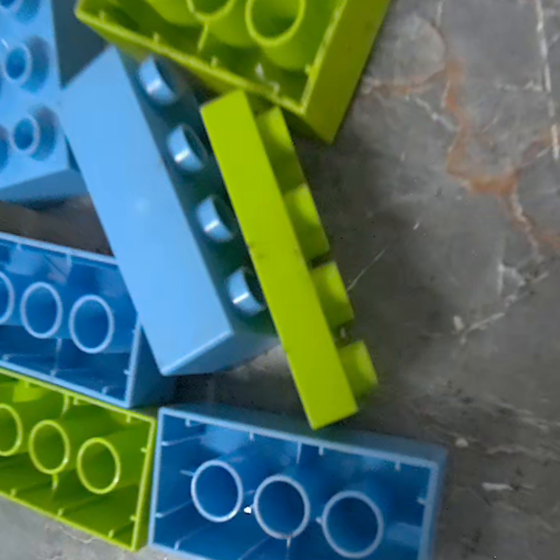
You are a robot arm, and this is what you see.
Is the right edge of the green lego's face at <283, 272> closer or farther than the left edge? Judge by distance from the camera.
Closer.
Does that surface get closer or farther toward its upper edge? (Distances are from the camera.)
Farther.
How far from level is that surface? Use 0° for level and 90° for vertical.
12 degrees.
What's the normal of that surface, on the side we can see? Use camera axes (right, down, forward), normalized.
(-0.20, -0.17, -0.96)
